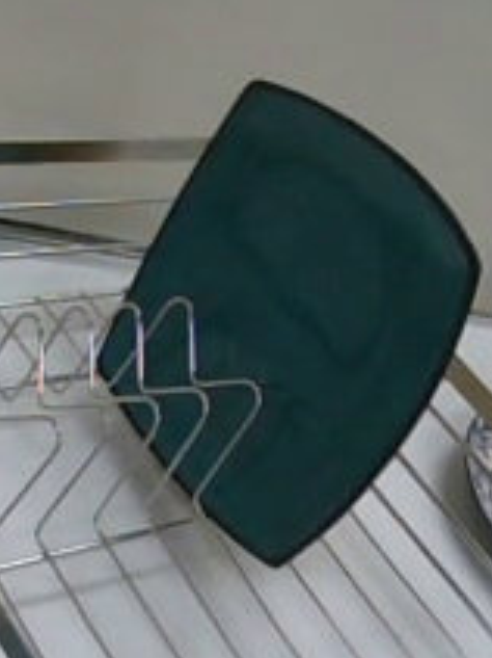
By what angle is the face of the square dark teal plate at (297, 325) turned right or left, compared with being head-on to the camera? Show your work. Normal (right, down, forward): (-0.68, -0.13, -0.73)
Result: 41° left
